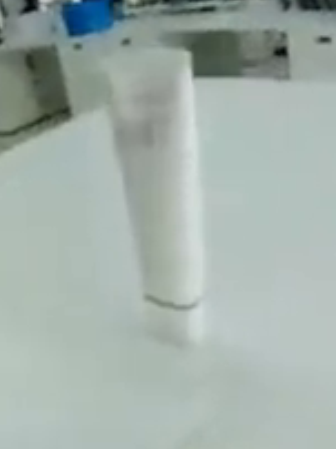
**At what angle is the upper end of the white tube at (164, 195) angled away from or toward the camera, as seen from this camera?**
toward by 26°

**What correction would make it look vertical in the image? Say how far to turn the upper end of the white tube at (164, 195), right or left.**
turn it right by 7°

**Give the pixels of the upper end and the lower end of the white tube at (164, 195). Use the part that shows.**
(143, 47) and (178, 344)

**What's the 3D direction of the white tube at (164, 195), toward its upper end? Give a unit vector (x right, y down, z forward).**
(-0.09, -0.89, -0.45)

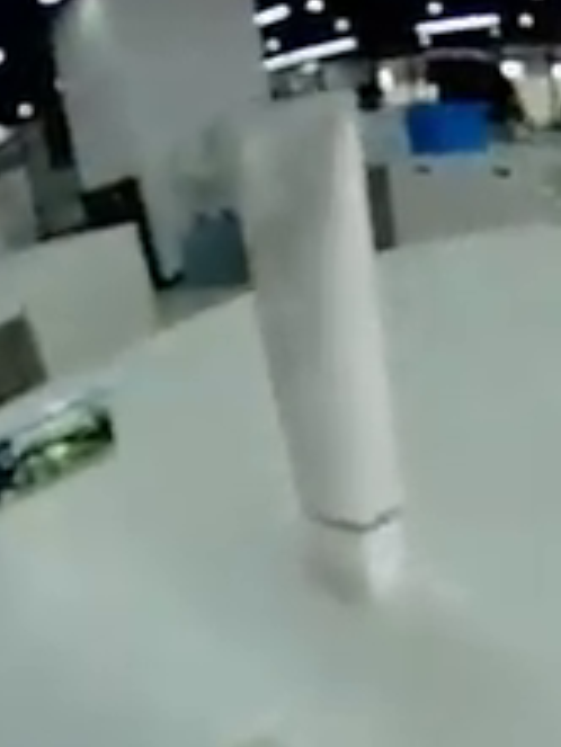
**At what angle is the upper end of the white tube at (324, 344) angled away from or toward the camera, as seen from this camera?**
toward by 19°

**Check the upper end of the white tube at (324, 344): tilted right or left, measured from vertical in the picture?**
left

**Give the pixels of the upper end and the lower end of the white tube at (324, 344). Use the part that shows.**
(287, 99) and (365, 597)

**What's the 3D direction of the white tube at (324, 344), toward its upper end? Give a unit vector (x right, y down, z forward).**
(-0.19, -0.93, -0.32)

